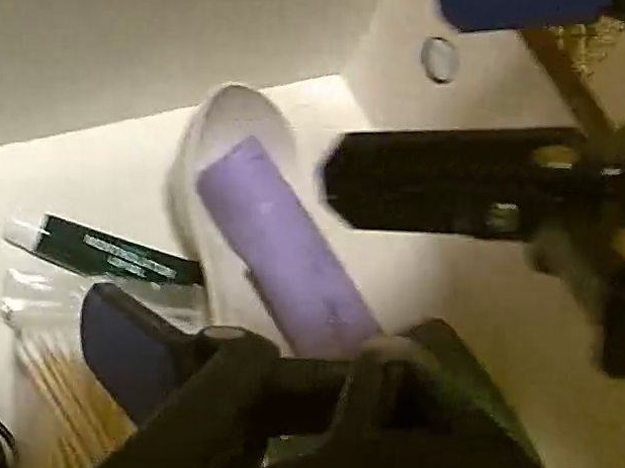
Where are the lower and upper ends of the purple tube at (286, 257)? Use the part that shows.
(348, 360) and (220, 155)
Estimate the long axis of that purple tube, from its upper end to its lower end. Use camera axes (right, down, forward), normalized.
x=0.56, y=0.82, z=0.15
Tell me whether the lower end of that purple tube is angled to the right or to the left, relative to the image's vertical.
To the right.
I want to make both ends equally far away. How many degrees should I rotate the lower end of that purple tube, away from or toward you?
Turn it toward me by 9 degrees.
